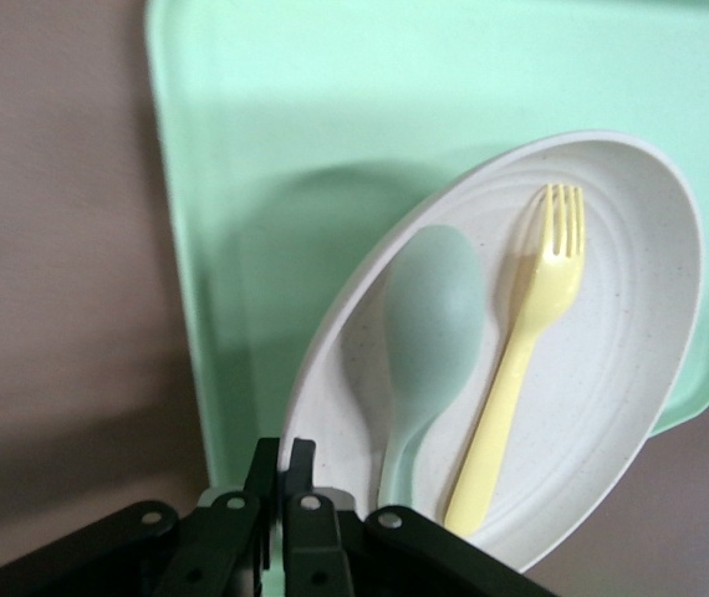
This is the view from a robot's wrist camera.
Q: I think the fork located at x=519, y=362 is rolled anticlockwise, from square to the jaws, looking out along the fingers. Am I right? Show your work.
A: Ends: lower x=454, y=532; upper x=584, y=188
Axis, upper to lower (right, down, forward): [-0.22, 0.93, 0.30]
Fingers: [-0.08, -0.08, 0.99]
Result: no
